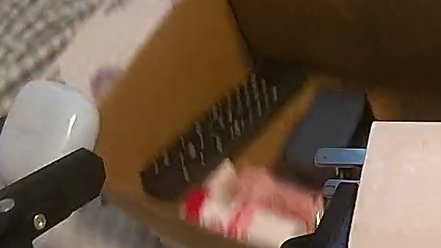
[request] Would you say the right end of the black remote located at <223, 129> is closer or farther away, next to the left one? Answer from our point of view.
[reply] Farther away.
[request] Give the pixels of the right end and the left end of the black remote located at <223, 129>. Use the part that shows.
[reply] <299, 63> and <151, 197>
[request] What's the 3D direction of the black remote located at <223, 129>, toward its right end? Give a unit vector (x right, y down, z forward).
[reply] x=0.71, y=-0.61, z=0.35
